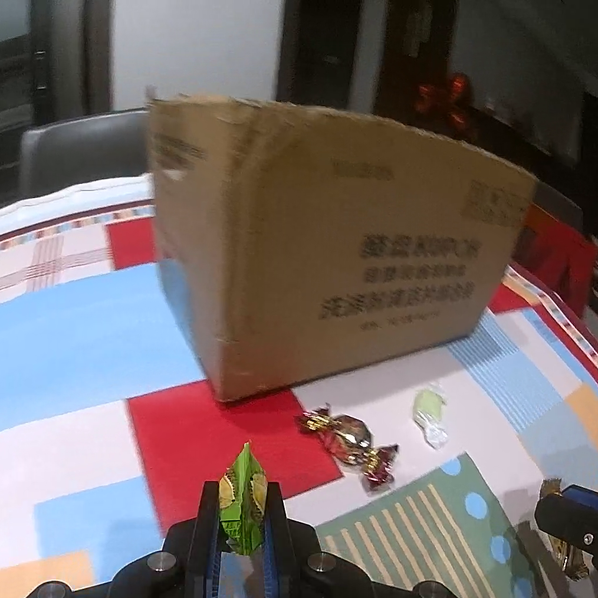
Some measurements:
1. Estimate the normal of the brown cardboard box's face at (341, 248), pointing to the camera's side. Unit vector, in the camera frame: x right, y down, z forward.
(0.48, 0.53, -0.70)
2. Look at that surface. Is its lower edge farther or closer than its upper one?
Farther.
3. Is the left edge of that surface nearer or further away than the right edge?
Nearer.
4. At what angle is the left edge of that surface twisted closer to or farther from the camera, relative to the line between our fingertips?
Closer by 22°.
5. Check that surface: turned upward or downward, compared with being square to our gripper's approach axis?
Down.
